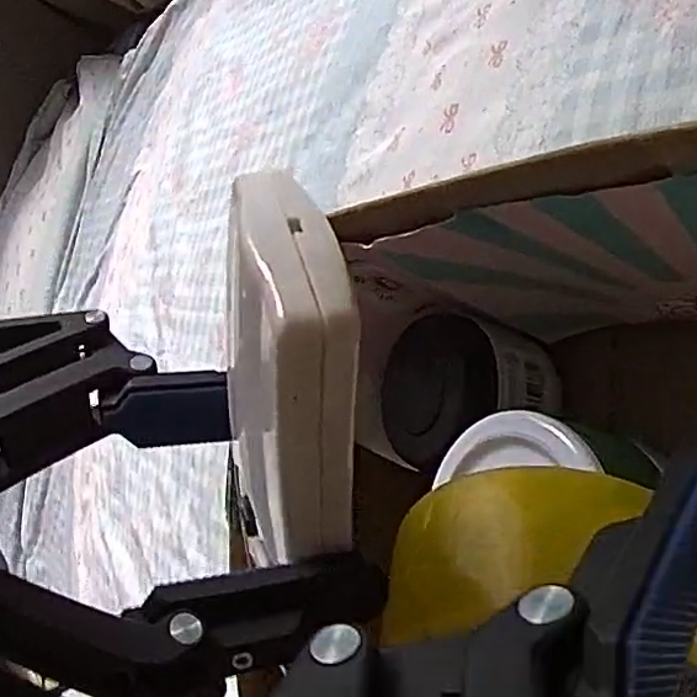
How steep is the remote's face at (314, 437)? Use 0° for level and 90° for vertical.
78°
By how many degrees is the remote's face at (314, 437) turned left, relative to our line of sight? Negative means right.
-7
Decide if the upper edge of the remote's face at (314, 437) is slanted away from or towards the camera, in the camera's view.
towards the camera
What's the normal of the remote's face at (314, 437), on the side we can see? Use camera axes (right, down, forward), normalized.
x=0.12, y=0.54, z=-0.83
